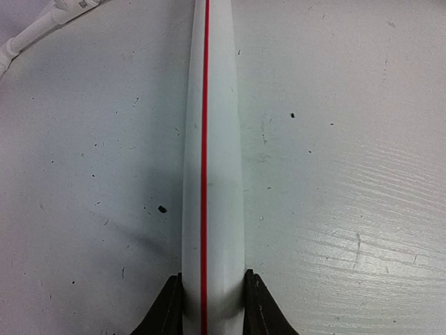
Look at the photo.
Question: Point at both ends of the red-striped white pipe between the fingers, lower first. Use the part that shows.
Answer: 214,334 and 211,0

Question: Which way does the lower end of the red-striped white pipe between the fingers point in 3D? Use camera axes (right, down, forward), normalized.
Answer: x=0.03, y=0.93, z=-0.36

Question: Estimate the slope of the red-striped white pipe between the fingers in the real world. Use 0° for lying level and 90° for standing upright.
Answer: 3 deg

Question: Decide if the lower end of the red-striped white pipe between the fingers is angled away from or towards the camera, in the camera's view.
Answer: towards the camera

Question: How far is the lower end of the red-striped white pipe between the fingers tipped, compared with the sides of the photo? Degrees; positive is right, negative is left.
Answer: 1

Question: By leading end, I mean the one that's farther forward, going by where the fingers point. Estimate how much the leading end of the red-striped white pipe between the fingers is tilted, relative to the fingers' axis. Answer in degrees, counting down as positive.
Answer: -43

